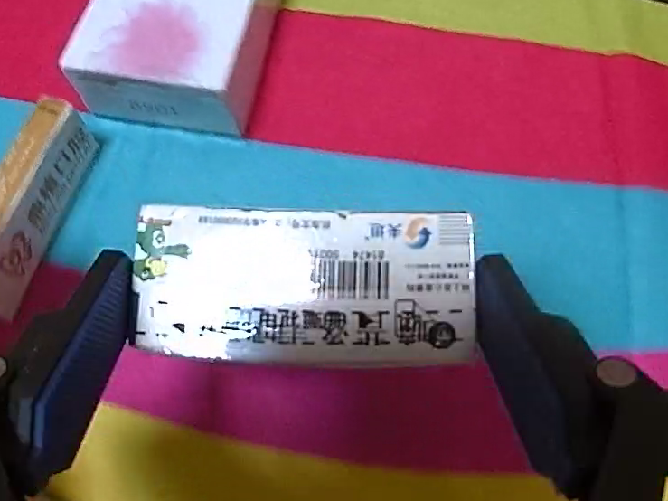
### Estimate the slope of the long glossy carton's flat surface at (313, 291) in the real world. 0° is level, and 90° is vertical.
10 degrees.

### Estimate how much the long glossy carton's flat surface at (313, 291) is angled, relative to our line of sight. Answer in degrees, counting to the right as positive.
-2

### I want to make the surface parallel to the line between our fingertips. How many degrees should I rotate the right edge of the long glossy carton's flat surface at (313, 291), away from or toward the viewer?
Turn it away from the viewer by 4 degrees.

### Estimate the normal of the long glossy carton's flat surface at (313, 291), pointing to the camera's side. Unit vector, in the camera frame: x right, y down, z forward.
[-0.01, -0.14, -0.99]

